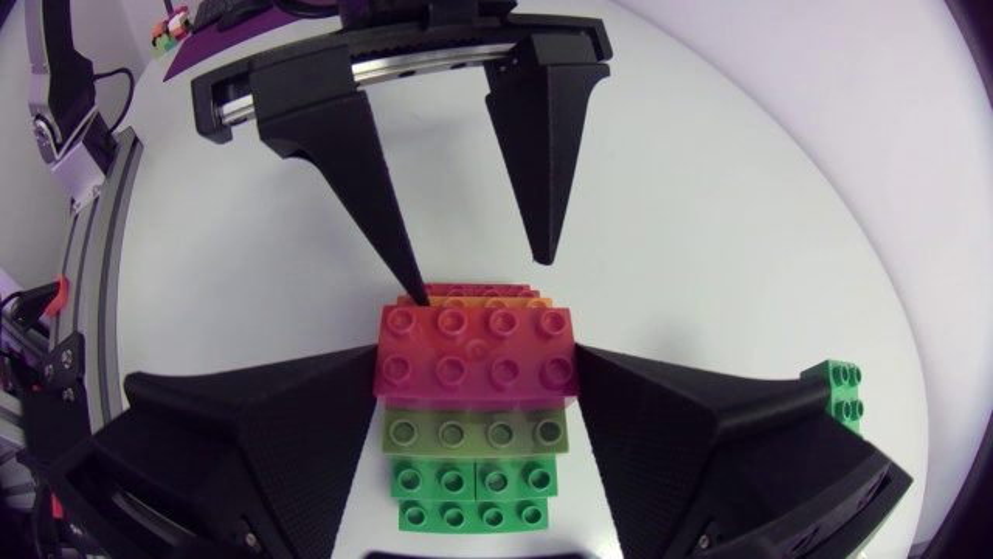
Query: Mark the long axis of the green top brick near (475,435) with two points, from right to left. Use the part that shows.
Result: (566,432) and (384,431)
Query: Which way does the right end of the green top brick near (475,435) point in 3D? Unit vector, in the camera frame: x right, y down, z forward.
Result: (1.00, 0.01, 0.08)
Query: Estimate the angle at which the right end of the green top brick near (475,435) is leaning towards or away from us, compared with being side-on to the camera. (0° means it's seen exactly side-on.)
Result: 2 degrees away from us.
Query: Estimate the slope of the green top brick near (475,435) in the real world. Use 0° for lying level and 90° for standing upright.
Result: 2 degrees.
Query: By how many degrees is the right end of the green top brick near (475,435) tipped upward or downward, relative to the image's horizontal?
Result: 0 degrees.
